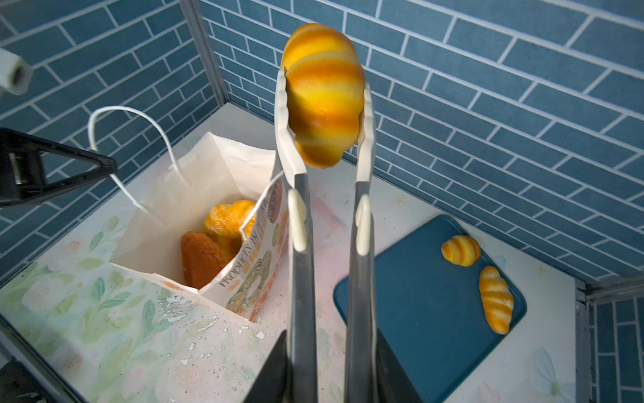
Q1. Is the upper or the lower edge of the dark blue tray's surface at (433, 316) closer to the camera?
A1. Lower

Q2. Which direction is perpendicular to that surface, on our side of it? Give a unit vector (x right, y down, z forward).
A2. (0.05, -0.53, -0.85)

